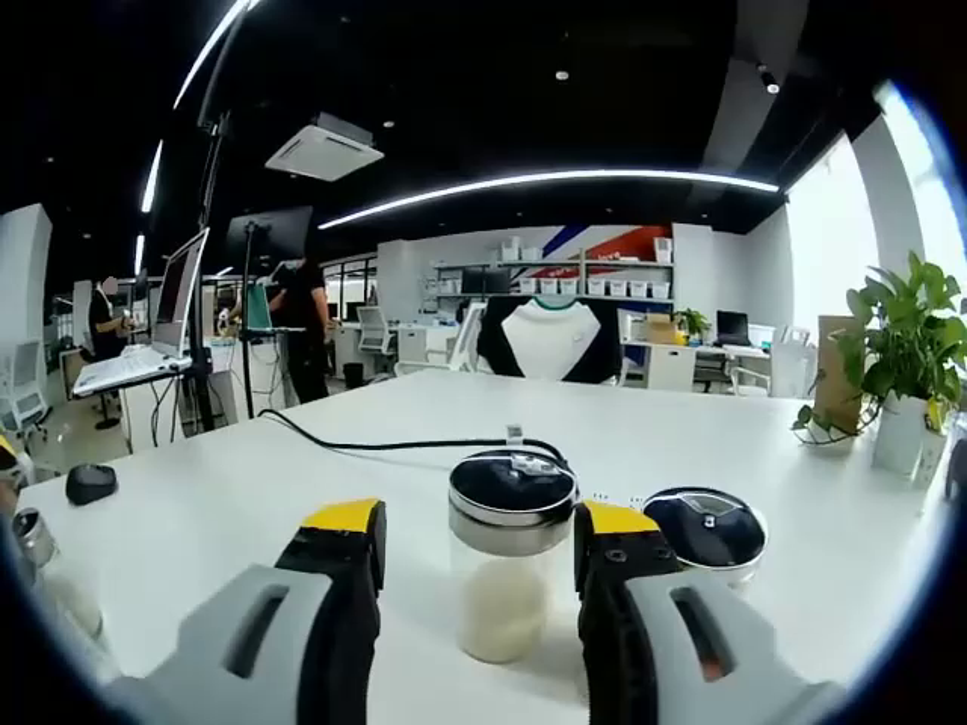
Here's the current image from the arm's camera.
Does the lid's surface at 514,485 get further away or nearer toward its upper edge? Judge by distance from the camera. Further away
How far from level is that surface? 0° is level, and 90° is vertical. 4 degrees
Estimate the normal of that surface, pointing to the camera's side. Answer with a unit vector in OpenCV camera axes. [0.02, -0.97, -0.23]
